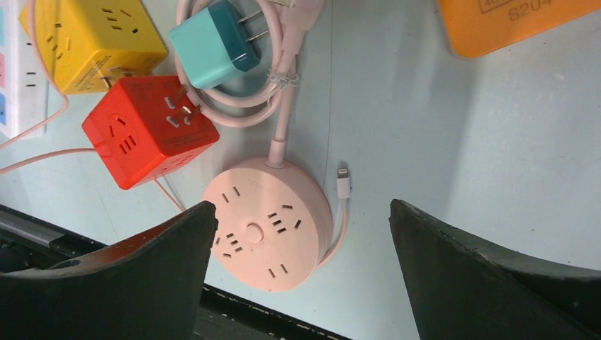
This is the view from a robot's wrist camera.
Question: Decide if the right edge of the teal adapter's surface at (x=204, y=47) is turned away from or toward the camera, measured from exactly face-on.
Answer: Toward.

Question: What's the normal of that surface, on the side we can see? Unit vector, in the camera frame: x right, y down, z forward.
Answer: [-0.19, 0.20, -0.96]

